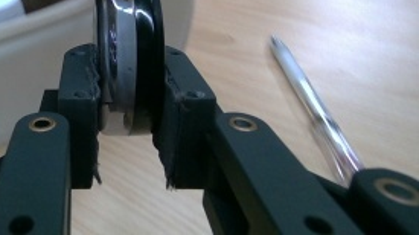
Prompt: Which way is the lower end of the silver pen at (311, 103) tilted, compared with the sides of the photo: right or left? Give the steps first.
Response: Ends: lower (357, 183); upper (272, 36)
Result: Right

